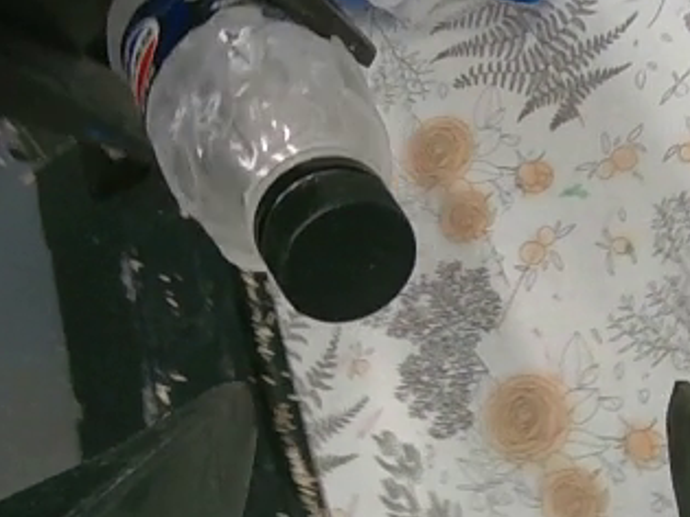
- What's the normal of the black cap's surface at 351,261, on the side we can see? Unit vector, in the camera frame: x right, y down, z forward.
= [0.22, 0.43, -0.88]
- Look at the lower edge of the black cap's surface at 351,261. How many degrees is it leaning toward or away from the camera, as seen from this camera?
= 26 degrees away
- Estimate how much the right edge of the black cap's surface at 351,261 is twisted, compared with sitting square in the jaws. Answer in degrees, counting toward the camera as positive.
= -20
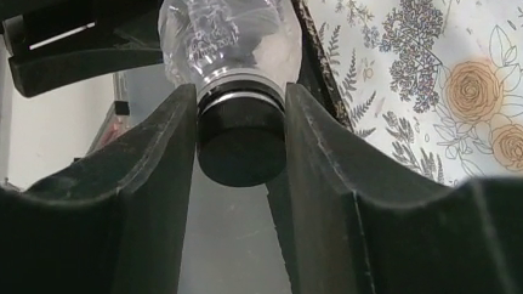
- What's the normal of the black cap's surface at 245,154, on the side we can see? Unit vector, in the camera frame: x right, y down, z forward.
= [0.02, 0.71, -0.70]
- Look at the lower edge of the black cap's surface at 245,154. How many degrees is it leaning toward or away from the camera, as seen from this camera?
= 47 degrees away
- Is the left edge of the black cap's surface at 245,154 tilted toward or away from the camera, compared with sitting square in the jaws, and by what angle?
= 0 degrees
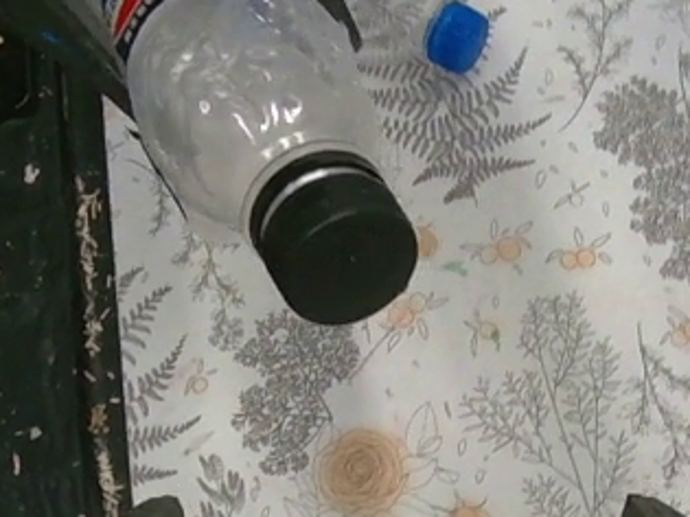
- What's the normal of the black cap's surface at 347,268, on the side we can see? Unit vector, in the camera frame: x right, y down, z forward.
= [0.30, 0.50, -0.81]
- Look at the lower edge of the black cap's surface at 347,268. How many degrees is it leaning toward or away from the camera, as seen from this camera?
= 32 degrees away
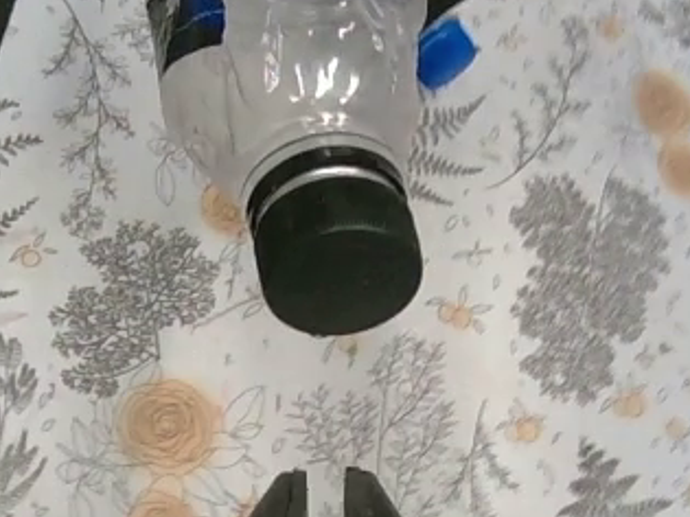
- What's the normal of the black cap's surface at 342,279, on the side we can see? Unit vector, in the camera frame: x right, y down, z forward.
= [0.21, 0.68, -0.70]
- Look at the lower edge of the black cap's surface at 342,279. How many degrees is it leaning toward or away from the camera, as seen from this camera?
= 46 degrees away
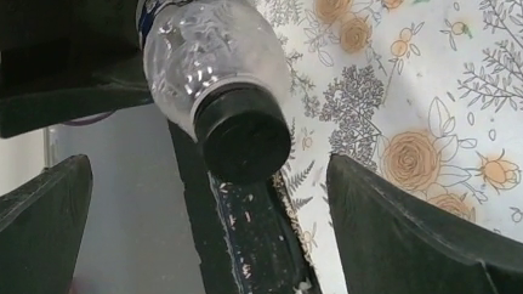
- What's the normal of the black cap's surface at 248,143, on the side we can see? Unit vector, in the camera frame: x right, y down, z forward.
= [0.14, 0.50, -0.85]
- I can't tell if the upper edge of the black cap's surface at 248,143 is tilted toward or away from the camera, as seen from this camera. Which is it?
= toward
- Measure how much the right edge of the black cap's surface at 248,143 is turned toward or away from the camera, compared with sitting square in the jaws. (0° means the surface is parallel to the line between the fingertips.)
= 3 degrees away
